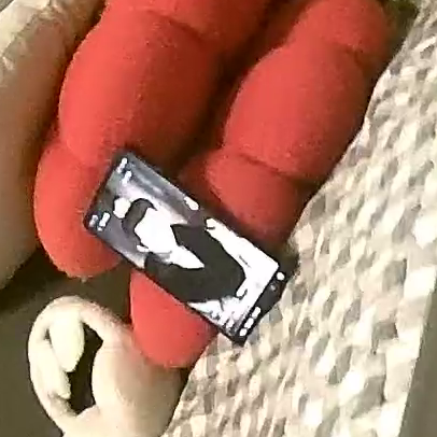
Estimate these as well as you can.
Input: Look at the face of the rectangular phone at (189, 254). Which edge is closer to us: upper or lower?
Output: the upper edge
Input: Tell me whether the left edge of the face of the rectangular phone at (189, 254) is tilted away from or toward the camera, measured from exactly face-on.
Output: away from the camera
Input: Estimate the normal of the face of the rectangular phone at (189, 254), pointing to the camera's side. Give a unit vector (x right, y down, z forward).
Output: [-0.37, 0.19, -0.91]
